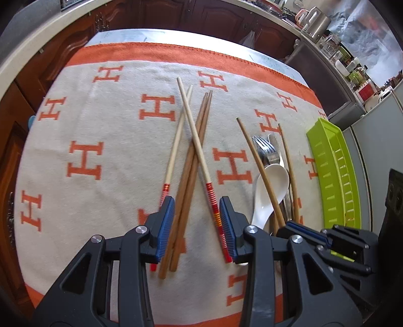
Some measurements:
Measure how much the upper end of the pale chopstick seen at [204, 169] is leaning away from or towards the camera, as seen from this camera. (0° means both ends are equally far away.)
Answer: Away from the camera by 18°
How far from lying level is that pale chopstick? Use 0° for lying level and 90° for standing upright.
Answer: 2°
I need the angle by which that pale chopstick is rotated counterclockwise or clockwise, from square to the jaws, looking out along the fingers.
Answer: Counterclockwise by 17°
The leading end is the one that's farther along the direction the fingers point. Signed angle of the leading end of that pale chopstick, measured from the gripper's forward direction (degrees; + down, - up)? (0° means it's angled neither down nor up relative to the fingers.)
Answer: -57
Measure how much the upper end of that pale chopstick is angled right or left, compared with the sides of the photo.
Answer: Left by 15°
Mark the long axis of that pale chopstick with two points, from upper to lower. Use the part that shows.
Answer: [178, 77] and [228, 262]
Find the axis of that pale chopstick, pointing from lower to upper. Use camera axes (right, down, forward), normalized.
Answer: [-0.25, -0.93, 0.25]
